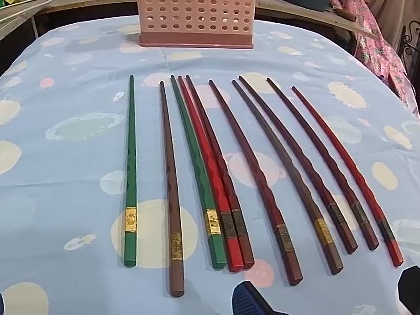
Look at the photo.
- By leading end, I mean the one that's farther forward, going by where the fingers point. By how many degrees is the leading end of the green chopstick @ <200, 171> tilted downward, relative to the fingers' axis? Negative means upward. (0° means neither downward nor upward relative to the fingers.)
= -35
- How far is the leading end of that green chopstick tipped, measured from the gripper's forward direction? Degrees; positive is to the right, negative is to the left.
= 3
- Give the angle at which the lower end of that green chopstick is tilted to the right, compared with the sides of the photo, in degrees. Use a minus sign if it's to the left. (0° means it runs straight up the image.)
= 14
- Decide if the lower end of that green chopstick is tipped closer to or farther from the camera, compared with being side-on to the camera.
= Closer
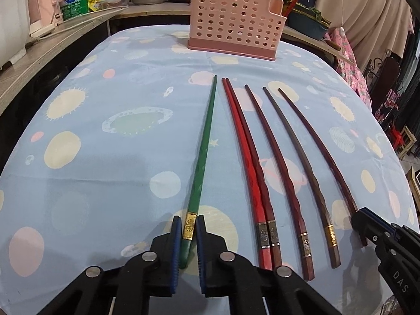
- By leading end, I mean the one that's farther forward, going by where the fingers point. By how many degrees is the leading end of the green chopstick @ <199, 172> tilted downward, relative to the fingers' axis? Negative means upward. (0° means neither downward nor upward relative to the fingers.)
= -43
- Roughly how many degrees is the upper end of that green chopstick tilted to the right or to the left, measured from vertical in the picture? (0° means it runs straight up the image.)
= 10° right
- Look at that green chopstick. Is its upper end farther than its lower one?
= Yep
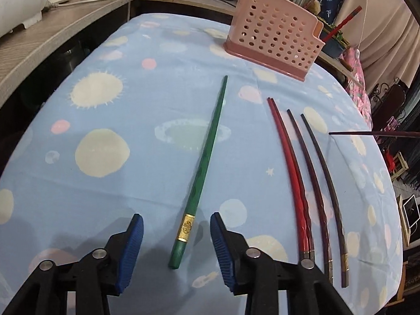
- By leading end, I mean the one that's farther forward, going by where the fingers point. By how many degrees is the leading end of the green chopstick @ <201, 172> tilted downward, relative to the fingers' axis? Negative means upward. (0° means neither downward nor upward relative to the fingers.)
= -43
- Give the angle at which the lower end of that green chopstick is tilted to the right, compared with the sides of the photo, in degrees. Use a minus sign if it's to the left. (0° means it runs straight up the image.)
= -16
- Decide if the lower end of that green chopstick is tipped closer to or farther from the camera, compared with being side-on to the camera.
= Closer
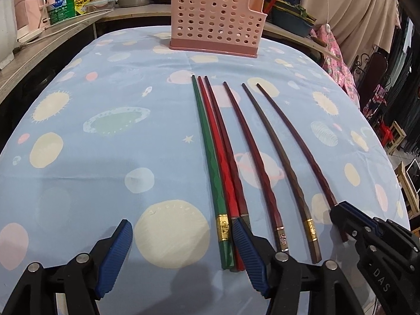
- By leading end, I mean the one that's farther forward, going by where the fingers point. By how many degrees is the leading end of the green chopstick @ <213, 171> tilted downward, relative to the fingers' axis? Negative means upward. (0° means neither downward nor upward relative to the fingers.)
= -42
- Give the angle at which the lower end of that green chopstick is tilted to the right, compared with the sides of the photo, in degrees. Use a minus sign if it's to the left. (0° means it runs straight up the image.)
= 10
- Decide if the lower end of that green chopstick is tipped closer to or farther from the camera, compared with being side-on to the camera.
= Closer
